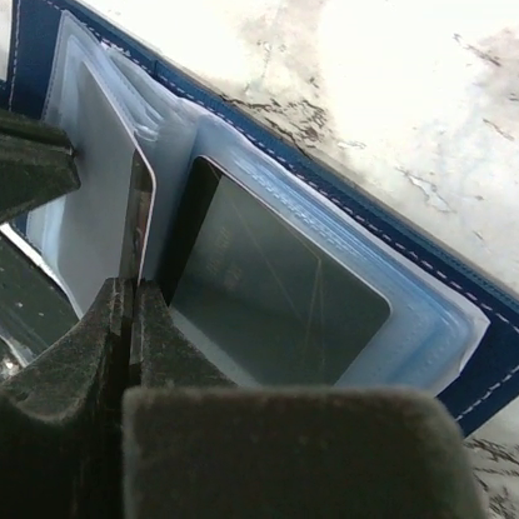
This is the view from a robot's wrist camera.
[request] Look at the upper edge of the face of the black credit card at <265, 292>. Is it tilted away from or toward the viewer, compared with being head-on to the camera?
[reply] toward
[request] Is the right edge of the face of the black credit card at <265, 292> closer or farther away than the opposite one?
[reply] closer
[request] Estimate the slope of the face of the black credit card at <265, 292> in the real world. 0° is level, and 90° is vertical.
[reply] 3°
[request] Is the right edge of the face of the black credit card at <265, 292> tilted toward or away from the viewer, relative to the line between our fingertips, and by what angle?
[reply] 46° toward
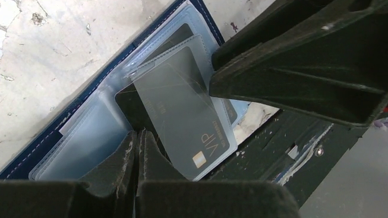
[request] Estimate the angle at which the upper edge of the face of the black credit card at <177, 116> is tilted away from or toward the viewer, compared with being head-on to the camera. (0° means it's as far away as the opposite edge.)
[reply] 12° toward
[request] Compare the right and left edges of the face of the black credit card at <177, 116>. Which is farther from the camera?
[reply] right
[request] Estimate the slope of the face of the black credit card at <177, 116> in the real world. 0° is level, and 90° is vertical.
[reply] 1°
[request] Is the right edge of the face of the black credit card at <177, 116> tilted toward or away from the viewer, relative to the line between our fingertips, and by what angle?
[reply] 30° away
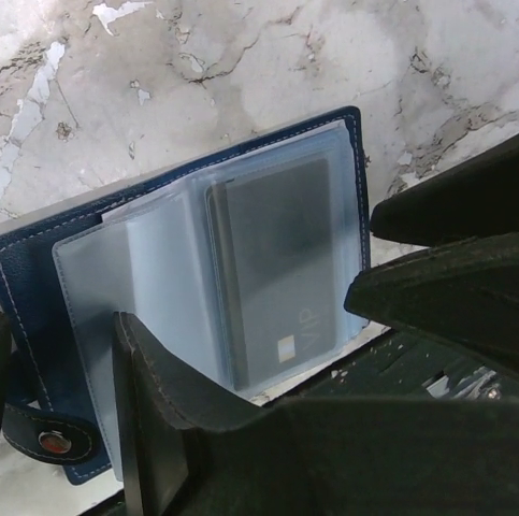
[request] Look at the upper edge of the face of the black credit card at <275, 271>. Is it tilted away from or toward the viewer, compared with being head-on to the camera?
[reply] toward
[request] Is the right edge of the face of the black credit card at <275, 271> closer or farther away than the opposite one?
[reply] farther away
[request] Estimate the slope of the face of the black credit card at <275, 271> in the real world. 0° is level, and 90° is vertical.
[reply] 3°
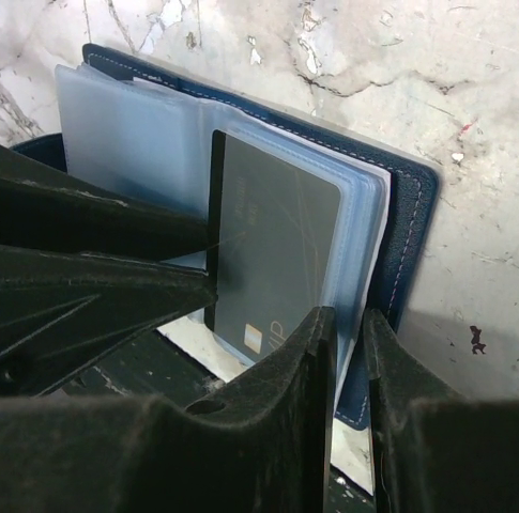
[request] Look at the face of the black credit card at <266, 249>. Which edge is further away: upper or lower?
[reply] lower
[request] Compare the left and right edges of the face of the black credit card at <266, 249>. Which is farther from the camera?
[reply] left
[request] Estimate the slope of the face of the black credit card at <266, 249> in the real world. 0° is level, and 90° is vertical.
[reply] 1°
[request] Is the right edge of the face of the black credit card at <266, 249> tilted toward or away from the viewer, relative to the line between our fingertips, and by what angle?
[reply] 32° toward
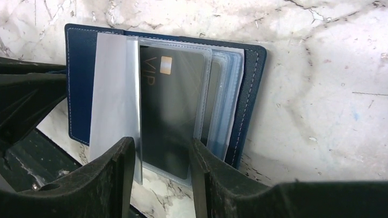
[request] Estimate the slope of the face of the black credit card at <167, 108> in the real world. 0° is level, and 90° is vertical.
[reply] 7°
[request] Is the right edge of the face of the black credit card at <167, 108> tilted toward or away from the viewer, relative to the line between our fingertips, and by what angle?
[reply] 27° toward
